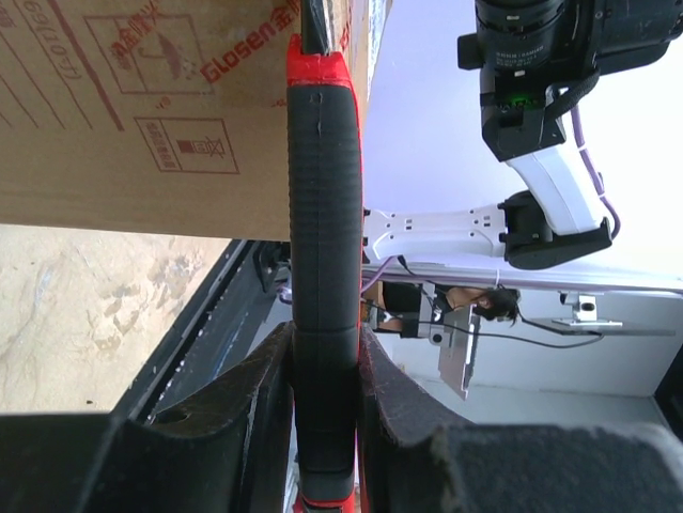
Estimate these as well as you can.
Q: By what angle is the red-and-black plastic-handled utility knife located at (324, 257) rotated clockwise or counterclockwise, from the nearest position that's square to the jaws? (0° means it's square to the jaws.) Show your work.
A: Ends: upper (317, 0); lower (331, 512)
Axis, lower to upper (right, down, forward): (-0.02, -0.96, -0.28)
Fingers: (0.00, -0.74, 0.67)
Result: 1° counterclockwise
